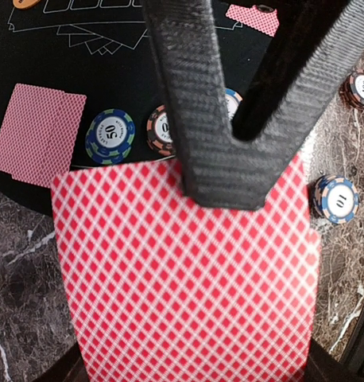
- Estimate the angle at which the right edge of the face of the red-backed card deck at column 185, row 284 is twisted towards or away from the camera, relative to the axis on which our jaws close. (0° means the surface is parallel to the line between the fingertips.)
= Towards by 2 degrees.
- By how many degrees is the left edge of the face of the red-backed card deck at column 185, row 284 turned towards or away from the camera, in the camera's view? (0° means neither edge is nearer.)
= Away by 4 degrees.
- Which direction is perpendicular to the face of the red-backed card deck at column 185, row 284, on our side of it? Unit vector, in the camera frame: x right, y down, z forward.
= x=-0.07, y=0.04, z=-1.00
